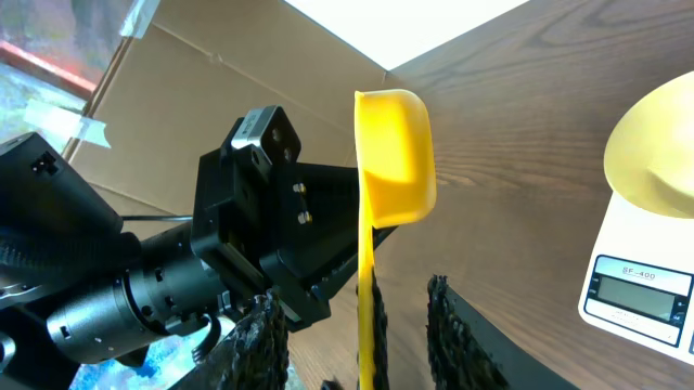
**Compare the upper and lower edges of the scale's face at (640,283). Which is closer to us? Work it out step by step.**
Normal (right, down, forward): [-0.86, -0.30, -0.41]
Result: lower

